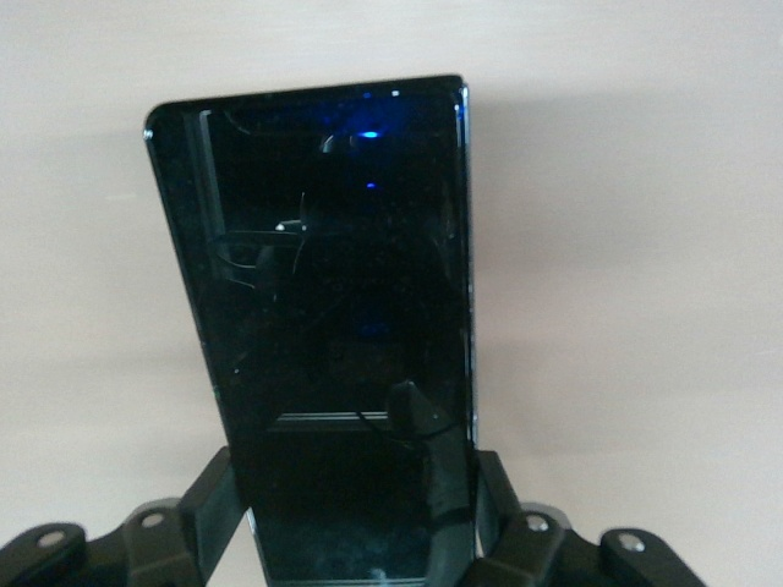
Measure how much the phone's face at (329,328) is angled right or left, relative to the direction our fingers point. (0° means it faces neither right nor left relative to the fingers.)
left by 1°

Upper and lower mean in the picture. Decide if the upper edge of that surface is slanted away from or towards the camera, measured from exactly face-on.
towards the camera

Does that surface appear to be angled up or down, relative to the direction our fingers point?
down

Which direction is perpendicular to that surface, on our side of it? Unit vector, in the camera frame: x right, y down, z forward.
(-0.02, 0.39, -0.92)

